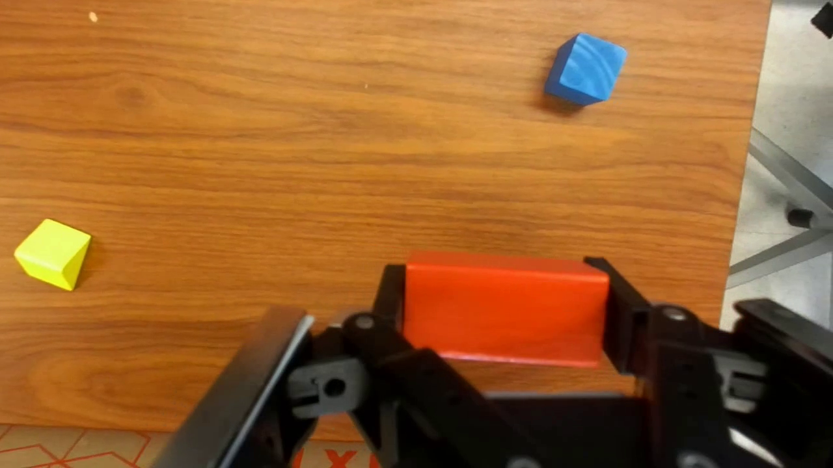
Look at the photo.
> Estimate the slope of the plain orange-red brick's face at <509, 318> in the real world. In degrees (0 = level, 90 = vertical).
6 deg
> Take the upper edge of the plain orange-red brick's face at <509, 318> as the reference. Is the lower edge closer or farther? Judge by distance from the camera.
farther
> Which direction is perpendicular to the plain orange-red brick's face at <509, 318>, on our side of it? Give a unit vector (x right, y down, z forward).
(-0.08, 0.20, -0.98)
